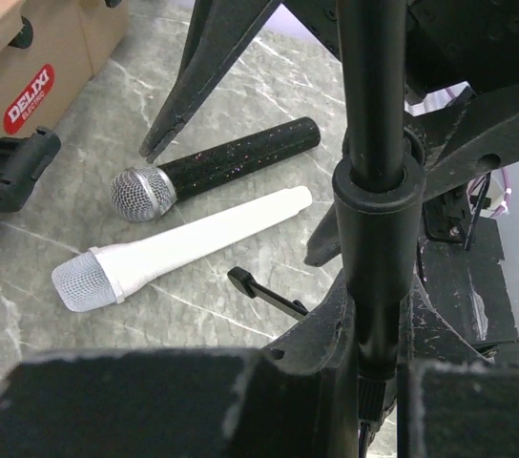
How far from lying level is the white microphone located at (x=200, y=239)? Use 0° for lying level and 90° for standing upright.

7 deg

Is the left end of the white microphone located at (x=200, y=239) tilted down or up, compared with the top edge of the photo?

down

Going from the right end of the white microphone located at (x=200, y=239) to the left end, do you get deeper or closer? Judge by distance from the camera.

closer

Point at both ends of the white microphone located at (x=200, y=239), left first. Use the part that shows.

(x=59, y=296) and (x=310, y=193)

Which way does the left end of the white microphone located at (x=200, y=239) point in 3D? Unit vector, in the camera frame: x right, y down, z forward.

x=-0.80, y=0.37, z=-0.47

